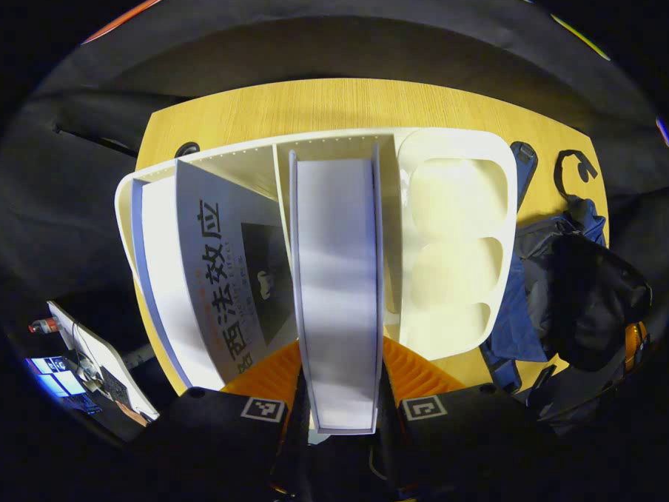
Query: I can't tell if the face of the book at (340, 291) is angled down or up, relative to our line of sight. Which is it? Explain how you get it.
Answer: Normal (right, down, forward): [-0.02, 0.08, -1.00]
Result: down
